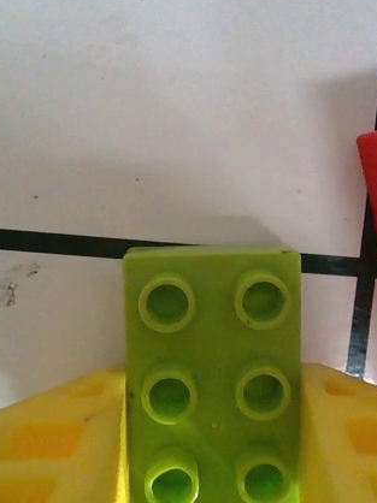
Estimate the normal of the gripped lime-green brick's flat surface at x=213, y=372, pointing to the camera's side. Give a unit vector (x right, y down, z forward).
(0.04, 0.15, -0.99)

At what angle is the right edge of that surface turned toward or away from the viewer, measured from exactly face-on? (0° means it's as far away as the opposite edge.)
away by 6 degrees

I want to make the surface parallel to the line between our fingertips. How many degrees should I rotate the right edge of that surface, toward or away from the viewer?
turn it toward the viewer by 4 degrees

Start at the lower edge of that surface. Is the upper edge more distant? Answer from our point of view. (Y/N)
N

